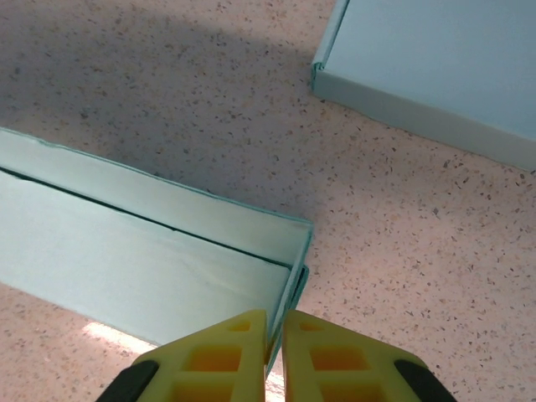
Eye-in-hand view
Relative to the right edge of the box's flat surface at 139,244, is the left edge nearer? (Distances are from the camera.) No.
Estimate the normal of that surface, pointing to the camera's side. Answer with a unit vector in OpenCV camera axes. x=-0.13, y=-0.03, z=-0.99
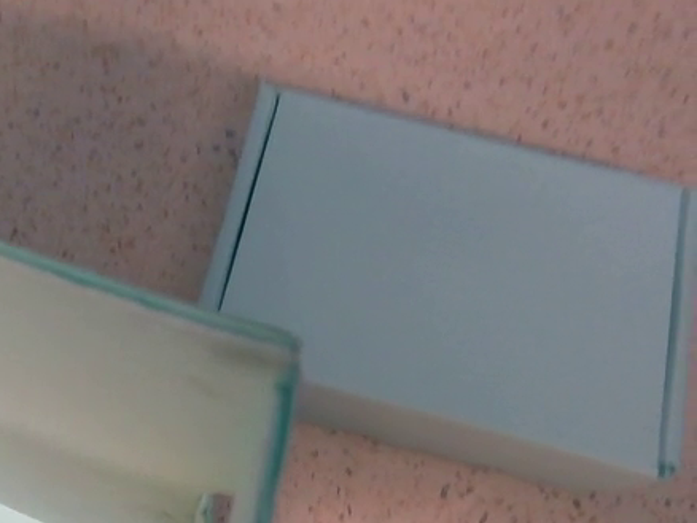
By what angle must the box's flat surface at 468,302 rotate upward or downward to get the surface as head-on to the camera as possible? Turn it down by 22 degrees.
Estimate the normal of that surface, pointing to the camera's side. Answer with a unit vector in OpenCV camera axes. x=0.23, y=-0.40, z=-0.89
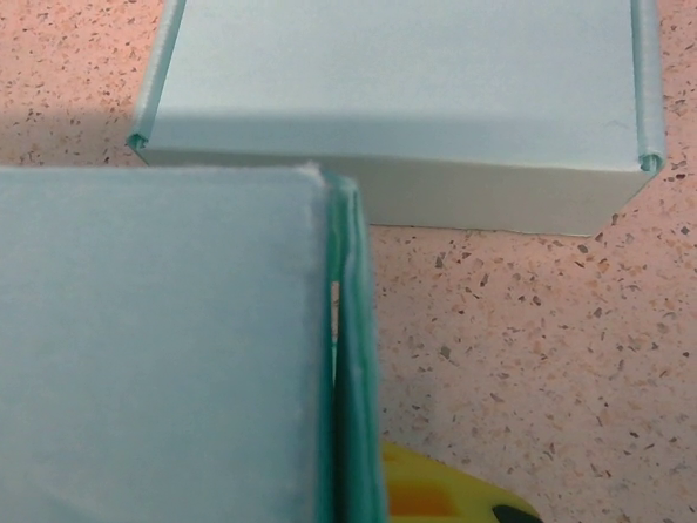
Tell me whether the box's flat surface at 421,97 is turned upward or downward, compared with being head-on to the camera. Up.
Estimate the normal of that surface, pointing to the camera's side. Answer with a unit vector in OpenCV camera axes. x=-0.09, y=-0.31, z=-0.95
